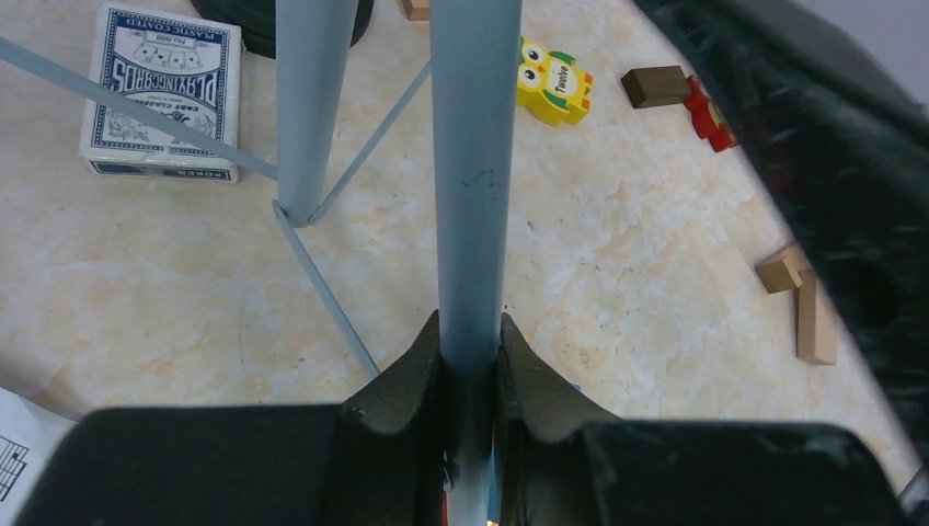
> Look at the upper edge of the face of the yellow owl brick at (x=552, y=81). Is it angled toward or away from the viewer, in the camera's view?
Away.
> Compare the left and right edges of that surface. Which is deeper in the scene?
Right.
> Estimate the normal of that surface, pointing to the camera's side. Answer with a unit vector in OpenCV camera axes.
(0.33, -0.28, -0.90)
